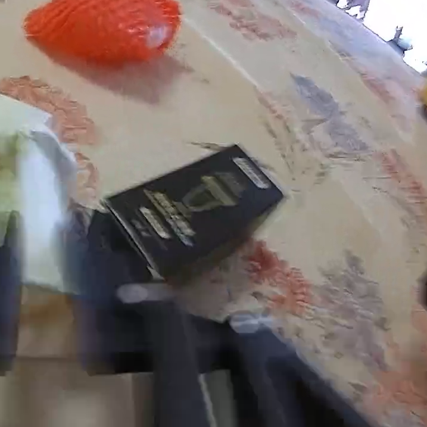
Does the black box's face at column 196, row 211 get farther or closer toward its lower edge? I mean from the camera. closer
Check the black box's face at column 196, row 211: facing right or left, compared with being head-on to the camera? right
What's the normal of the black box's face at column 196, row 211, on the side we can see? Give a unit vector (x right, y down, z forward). (0.43, -0.55, -0.71)
